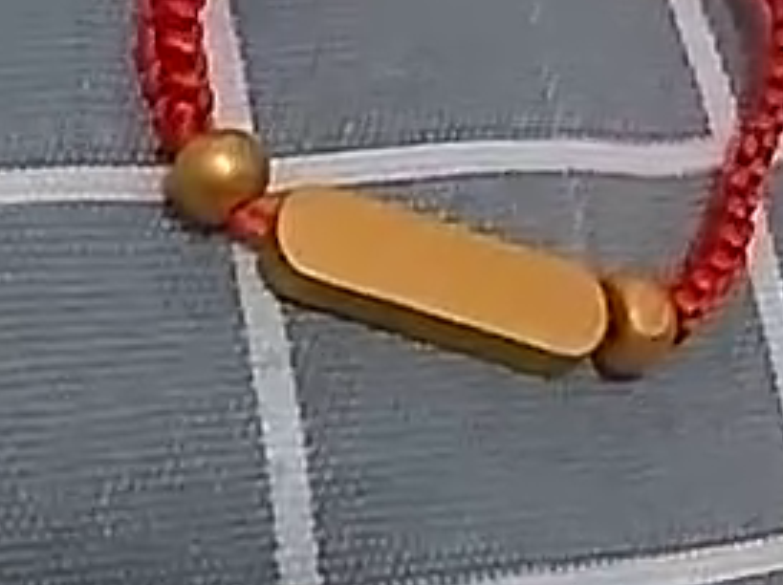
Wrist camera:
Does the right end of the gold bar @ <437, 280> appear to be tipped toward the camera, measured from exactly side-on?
no
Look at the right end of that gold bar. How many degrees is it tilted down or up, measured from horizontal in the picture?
down by 18 deg
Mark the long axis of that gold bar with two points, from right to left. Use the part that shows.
<606, 334> and <267, 227>
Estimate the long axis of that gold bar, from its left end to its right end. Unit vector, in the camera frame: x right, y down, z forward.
(0.93, 0.28, 0.24)
